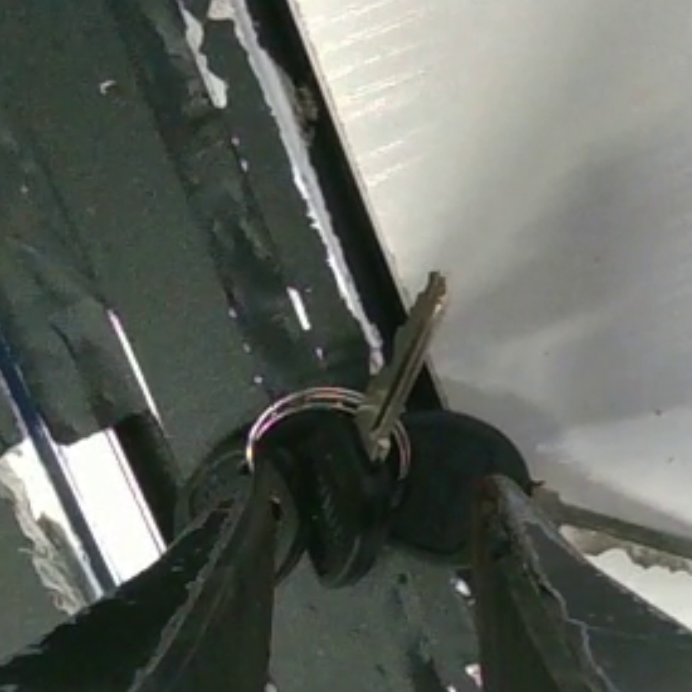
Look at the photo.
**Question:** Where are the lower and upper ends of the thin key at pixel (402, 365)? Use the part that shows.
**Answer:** (361, 455) and (443, 274)

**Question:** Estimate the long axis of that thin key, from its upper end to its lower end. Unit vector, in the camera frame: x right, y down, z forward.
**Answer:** [-0.40, 0.90, 0.20]

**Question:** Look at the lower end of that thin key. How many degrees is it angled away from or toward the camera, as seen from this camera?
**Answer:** away by 11 degrees

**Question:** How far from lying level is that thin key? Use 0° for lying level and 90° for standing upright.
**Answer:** 10 degrees

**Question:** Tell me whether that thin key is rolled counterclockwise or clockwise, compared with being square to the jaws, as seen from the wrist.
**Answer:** clockwise

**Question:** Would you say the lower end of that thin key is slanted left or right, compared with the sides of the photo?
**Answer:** left

